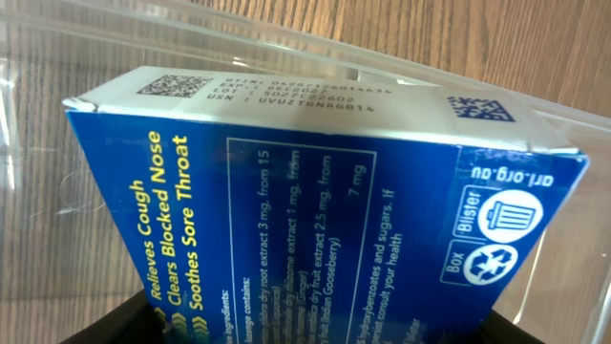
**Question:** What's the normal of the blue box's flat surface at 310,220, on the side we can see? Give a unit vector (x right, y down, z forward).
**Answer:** x=-0.08, y=0.48, z=-0.88

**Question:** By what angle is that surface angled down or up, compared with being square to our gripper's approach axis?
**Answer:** 4° down

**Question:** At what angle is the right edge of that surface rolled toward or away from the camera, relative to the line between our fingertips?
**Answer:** 5° toward the camera

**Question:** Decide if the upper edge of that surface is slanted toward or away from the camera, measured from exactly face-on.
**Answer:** toward the camera

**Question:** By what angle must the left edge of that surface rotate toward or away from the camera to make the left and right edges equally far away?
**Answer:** turn it 5° toward the camera

